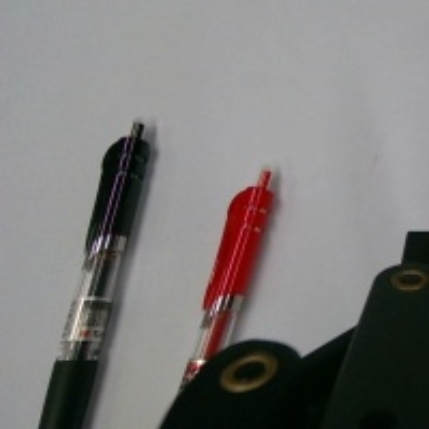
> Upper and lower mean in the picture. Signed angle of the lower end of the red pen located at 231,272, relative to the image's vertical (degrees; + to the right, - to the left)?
-16
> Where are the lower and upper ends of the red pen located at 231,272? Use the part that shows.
197,390 and 261,168
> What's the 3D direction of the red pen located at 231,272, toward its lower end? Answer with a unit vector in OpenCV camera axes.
x=-0.25, y=0.96, z=-0.15
